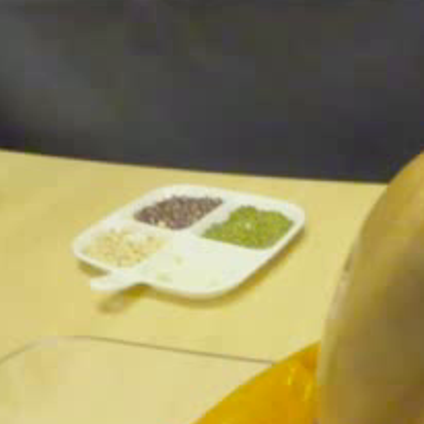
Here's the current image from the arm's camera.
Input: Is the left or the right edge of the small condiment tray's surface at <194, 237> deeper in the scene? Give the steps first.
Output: Normal (right, down, forward): [-0.09, -0.89, -0.45]
Result: Left.
